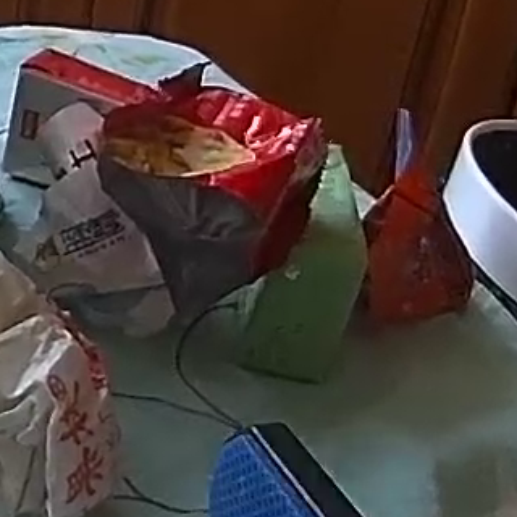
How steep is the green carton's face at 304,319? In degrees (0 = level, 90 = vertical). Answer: 89 degrees
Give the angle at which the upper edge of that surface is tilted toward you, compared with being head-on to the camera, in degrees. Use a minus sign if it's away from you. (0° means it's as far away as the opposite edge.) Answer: 32
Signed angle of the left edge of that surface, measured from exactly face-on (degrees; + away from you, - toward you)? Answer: -6
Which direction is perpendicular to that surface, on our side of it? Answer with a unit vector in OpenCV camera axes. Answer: (0.05, 0.47, -0.88)
